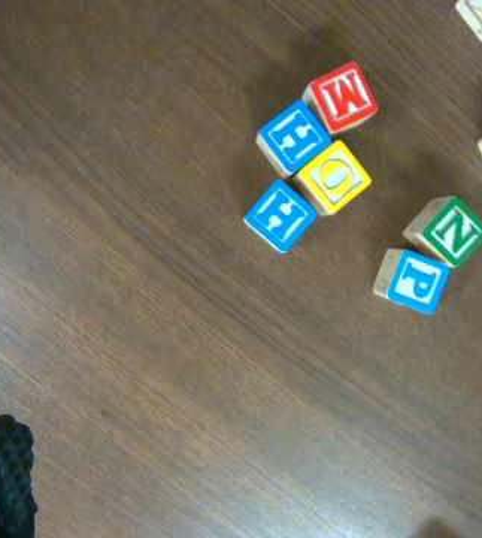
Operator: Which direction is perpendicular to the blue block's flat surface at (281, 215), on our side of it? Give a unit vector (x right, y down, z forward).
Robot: x=0.01, y=0.08, z=-1.00
